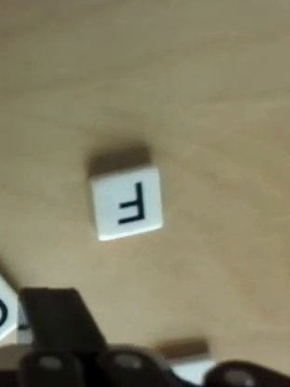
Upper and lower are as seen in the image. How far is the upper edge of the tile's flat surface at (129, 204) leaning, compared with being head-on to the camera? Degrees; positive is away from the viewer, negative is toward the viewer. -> -16
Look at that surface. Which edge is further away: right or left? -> right
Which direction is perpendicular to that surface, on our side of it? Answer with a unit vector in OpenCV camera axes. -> x=0.34, y=0.25, z=-0.91
